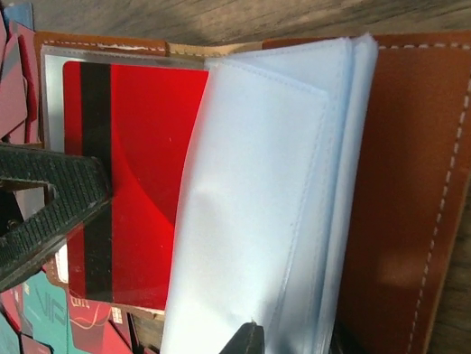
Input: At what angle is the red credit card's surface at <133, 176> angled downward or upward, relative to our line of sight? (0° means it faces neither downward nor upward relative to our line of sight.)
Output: 3° down
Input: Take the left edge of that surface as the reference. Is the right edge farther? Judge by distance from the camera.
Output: no
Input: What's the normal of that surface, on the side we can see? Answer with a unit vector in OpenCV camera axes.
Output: (-0.30, 0.04, -0.95)
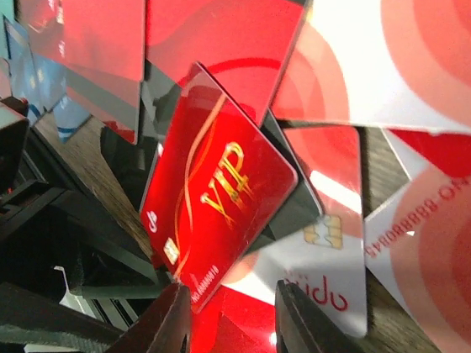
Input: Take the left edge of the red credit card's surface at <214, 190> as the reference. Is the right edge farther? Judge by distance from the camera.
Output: no
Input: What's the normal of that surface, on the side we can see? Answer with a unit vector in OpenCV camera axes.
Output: (-0.73, 0.17, -0.66)
